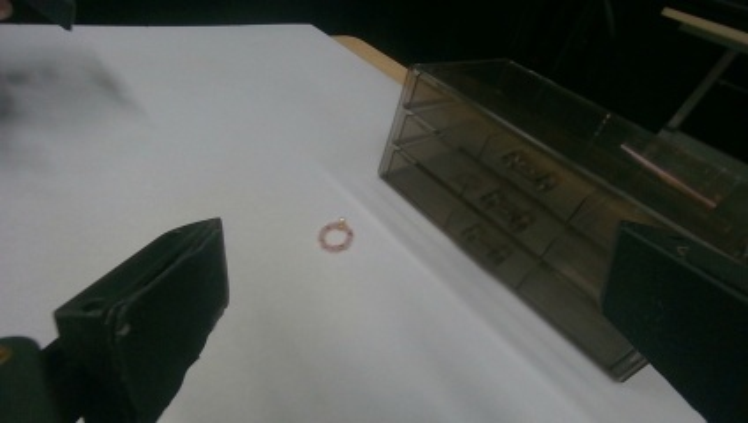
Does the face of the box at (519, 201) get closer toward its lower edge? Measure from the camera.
no
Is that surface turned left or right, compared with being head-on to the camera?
left
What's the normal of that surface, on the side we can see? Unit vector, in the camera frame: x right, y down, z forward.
x=-0.73, y=0.27, z=-0.63
